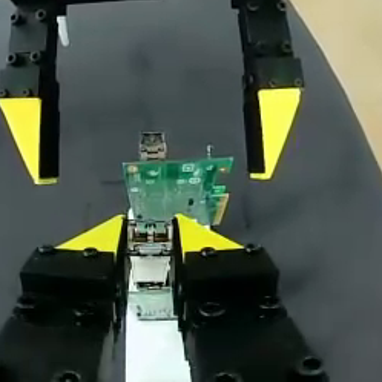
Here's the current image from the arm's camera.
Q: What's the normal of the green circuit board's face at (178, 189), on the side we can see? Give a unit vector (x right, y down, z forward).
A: (0.11, 0.83, -0.55)
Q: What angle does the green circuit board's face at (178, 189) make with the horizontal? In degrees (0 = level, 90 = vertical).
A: 84°
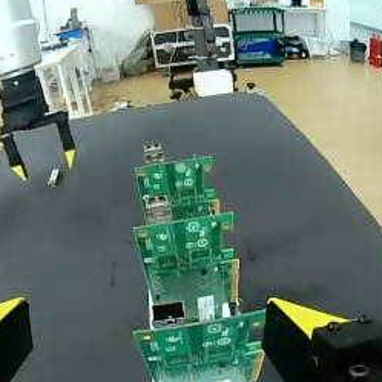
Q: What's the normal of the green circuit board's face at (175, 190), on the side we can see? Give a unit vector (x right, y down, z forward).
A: (0.11, 0.55, -0.83)
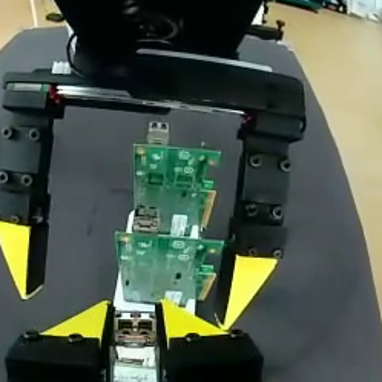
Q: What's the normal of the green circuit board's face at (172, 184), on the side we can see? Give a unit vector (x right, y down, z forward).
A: (-0.03, 0.74, -0.67)
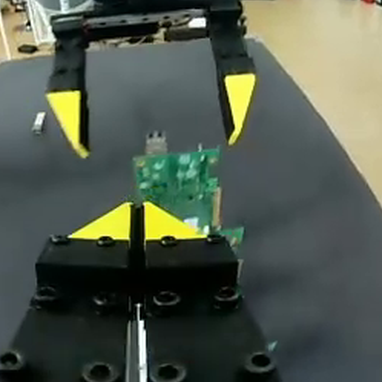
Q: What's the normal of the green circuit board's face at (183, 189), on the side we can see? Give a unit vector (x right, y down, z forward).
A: (0.16, 0.70, -0.69)
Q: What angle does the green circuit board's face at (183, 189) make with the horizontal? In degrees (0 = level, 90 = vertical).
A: 87°
